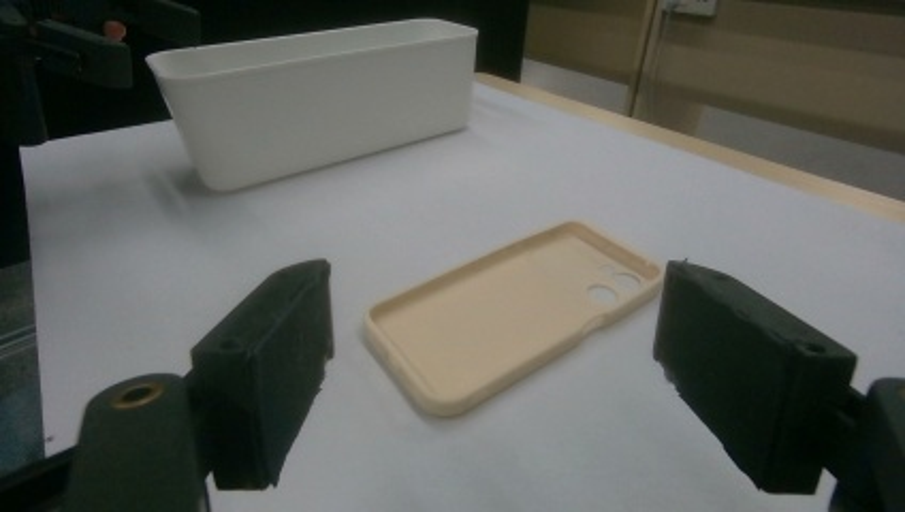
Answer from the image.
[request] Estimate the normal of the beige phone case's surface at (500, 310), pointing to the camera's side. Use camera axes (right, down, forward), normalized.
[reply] [0.00, -0.80, -0.60]
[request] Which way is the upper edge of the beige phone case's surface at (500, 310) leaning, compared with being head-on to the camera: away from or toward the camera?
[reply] away
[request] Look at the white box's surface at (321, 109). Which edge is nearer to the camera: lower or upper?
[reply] upper
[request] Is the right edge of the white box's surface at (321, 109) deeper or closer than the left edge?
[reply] deeper
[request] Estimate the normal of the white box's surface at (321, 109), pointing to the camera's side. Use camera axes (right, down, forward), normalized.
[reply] [0.56, 0.48, -0.67]
